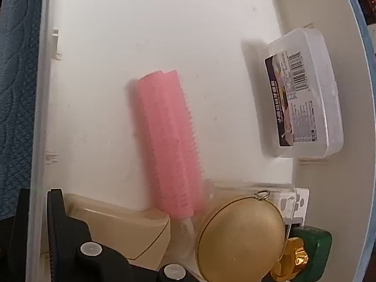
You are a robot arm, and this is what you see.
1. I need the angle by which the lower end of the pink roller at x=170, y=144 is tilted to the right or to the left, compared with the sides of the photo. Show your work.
Ends: lower x=179, y=218; upper x=156, y=71
Result: 9° to the right.
